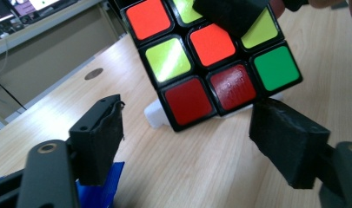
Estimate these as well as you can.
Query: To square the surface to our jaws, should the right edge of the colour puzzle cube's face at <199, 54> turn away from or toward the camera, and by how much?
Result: Turn it 1° away from the camera
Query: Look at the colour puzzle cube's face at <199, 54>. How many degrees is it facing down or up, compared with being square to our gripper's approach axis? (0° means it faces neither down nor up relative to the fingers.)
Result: 16° up
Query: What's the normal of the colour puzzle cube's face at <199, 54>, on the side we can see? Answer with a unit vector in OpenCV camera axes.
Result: x=0.02, y=0.03, z=-1.00
